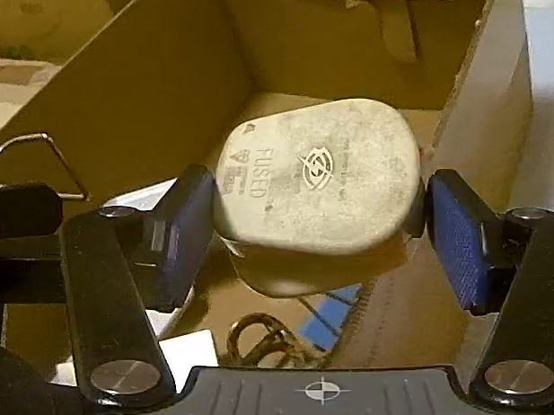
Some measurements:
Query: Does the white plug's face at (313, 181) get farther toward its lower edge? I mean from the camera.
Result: nope
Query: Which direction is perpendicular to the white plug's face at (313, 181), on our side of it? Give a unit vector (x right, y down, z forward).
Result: (-0.18, -0.55, -0.82)
